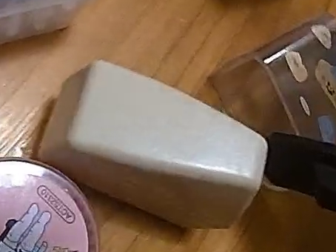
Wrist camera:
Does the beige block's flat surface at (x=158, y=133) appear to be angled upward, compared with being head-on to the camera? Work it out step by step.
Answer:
Normal (right, down, forward): x=0.24, y=-0.32, z=-0.92
Result: yes
